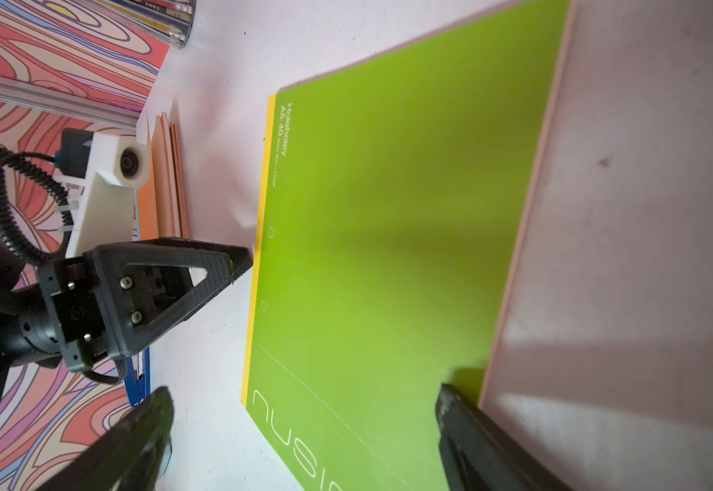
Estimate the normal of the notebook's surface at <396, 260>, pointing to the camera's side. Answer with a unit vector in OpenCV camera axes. x=-0.65, y=0.01, z=-0.76
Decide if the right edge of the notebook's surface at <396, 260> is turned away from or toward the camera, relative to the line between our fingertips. toward
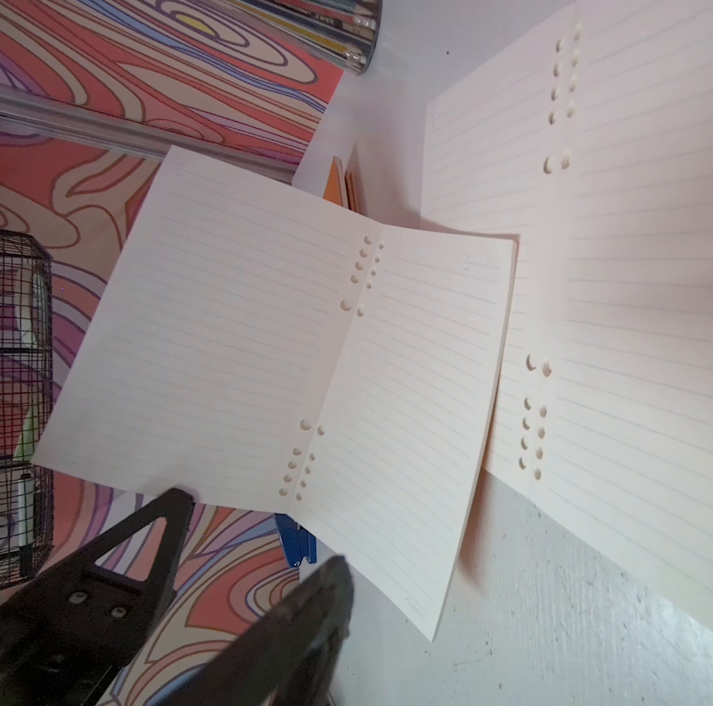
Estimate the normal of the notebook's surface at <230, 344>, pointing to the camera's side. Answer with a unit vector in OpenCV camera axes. x=0.03, y=0.10, z=-0.99
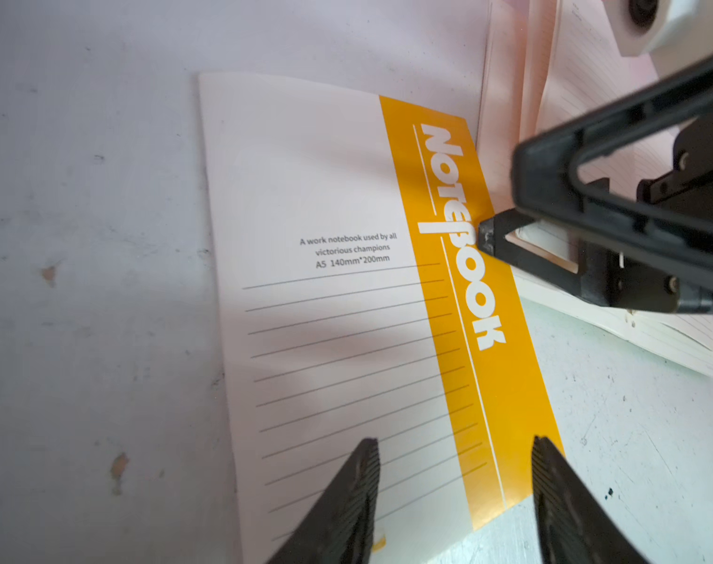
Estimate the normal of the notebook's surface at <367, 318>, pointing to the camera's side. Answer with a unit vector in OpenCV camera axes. x=0.25, y=-0.27, z=-0.93
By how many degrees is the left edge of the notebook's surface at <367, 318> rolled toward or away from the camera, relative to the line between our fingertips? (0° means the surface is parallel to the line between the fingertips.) 31° toward
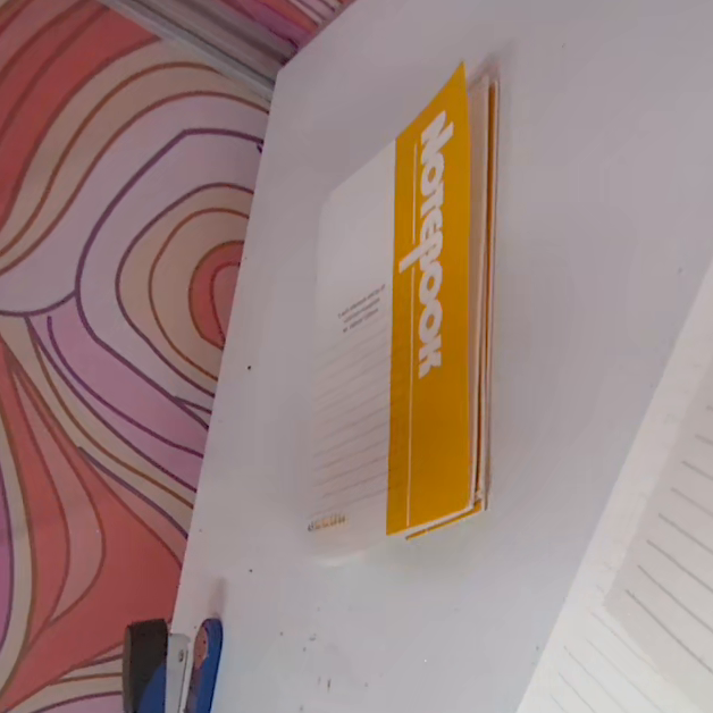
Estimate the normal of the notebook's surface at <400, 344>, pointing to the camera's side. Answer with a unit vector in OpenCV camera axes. x=-0.81, y=-0.31, z=-0.49
